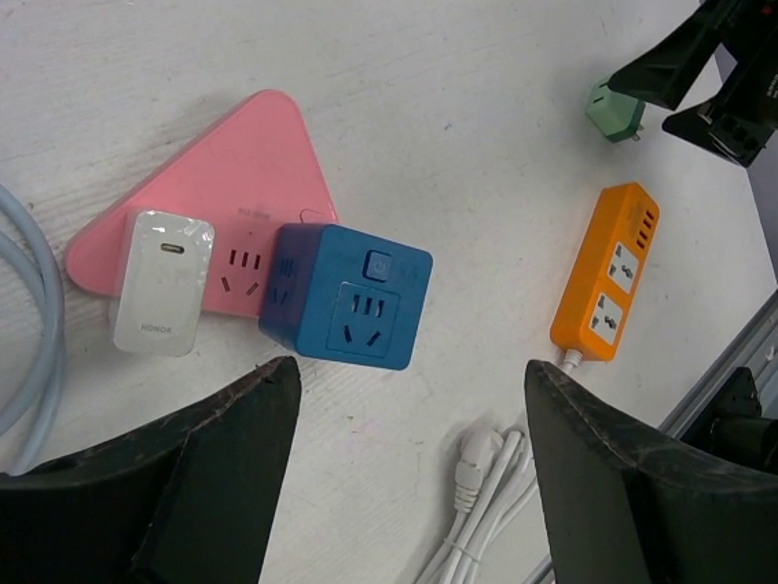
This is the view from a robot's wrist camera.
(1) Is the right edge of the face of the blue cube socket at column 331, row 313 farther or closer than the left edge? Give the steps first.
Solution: Normal (right, down, forward): x=0.48, y=0.10, z=-0.87
Result: farther
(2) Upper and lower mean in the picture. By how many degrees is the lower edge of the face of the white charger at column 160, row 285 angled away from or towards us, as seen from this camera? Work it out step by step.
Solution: Normal (right, down, forward): x=0.43, y=0.12, z=-0.90
Result: away by 7 deg
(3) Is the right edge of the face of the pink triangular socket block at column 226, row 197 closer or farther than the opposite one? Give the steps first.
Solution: Normal (right, down, forward): x=0.46, y=0.13, z=-0.88
Result: farther
